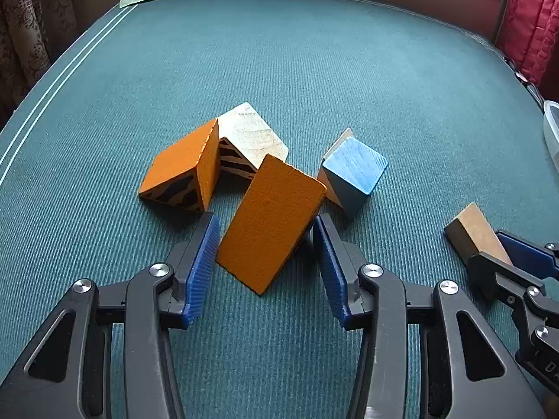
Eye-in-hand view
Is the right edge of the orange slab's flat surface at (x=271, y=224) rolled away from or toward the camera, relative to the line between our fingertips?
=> toward
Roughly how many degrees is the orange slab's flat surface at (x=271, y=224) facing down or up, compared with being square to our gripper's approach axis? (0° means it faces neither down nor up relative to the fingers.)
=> up by 19 degrees
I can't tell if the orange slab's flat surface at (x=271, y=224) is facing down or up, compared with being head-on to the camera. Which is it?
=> down
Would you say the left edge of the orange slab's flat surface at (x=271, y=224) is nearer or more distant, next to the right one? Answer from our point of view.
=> more distant
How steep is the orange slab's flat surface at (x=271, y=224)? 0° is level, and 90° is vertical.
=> 45 degrees
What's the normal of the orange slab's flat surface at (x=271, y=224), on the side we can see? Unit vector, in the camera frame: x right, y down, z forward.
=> x=-0.36, y=0.15, z=-0.92
